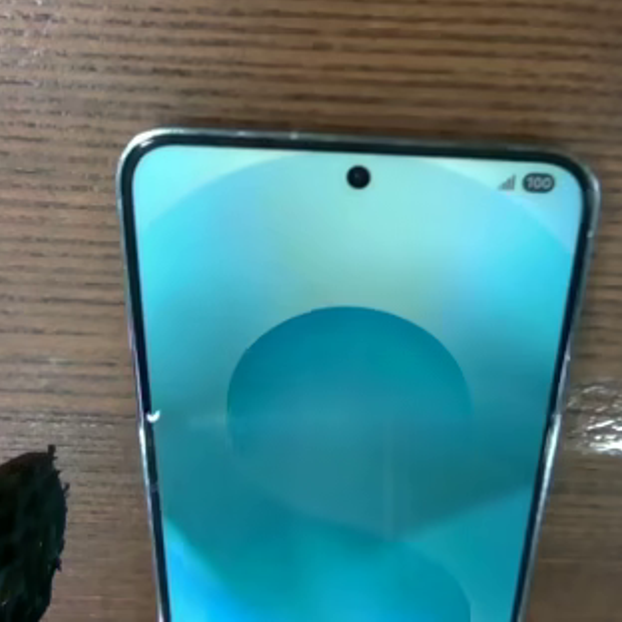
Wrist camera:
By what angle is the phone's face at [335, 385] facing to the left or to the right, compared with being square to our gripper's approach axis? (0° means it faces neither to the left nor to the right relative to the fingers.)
0°
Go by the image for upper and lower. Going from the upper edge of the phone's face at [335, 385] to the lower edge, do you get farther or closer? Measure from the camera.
farther
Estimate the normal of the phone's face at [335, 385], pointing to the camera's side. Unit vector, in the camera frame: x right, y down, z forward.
[-0.09, 0.42, -0.90]
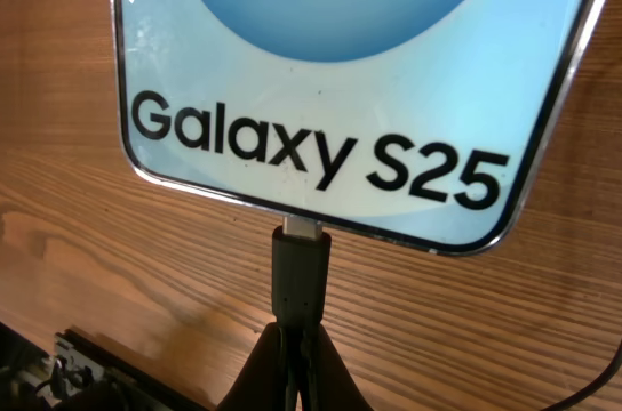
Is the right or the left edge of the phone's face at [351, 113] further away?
left
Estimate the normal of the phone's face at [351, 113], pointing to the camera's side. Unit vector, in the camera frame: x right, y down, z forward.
[-0.27, 0.28, -0.92]
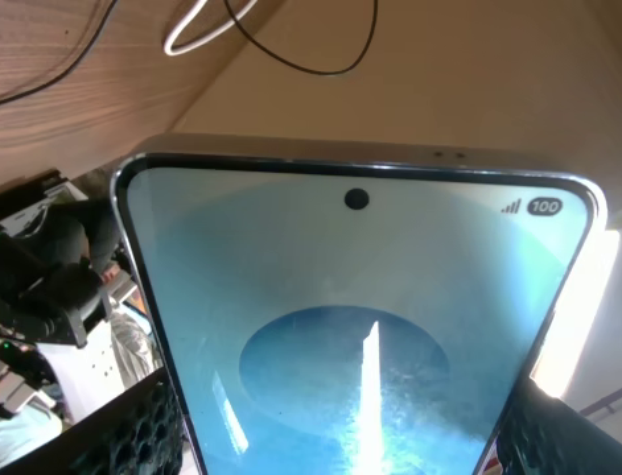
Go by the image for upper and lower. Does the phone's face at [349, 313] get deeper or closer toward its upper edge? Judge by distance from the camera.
closer
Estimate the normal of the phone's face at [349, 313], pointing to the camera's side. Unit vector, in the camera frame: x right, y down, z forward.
[-0.09, 0.52, -0.85]
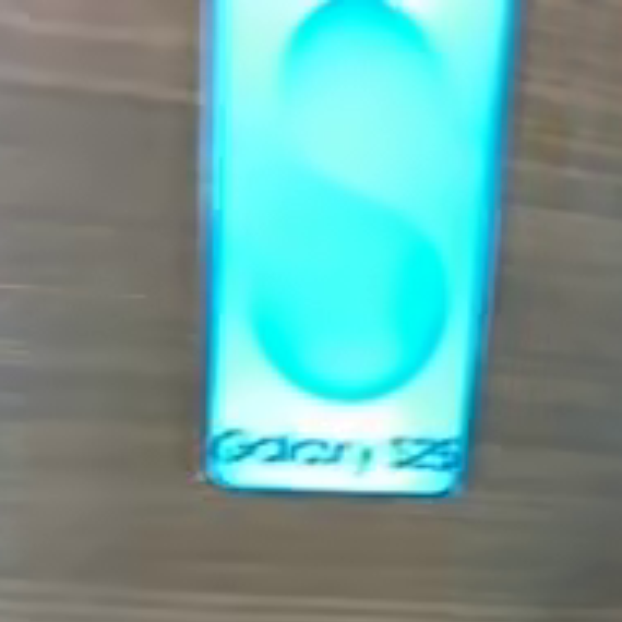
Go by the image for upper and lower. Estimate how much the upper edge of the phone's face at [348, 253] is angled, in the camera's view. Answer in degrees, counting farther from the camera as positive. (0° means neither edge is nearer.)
-4
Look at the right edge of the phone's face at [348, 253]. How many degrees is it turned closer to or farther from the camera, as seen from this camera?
farther by 5°
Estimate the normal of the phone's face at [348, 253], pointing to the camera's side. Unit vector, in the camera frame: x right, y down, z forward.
[0.06, 0.11, -0.99]
